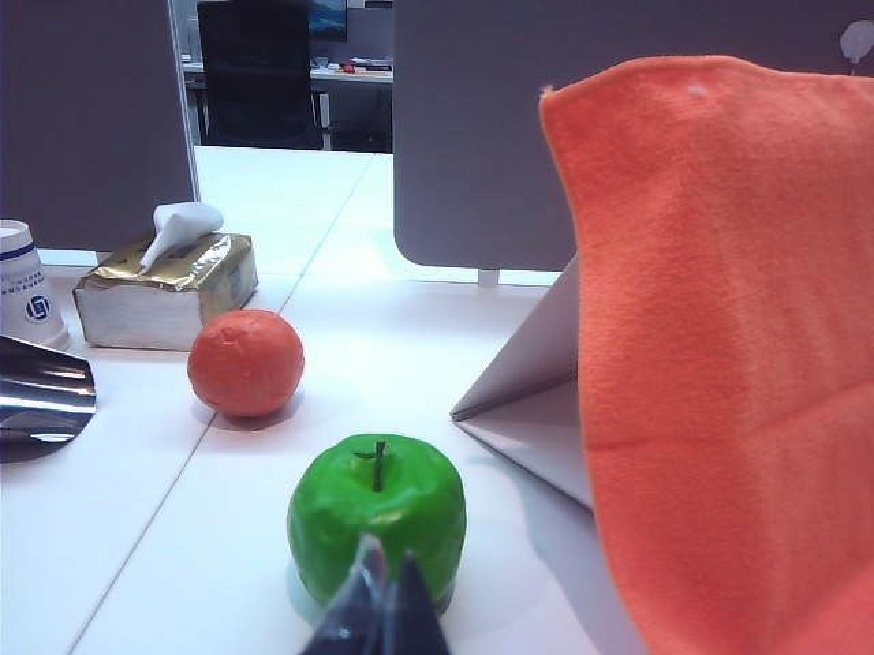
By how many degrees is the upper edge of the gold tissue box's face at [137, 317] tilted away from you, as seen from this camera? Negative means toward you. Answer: -25
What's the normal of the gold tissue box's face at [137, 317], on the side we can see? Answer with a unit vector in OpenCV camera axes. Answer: [-0.05, 0.38, -0.92]
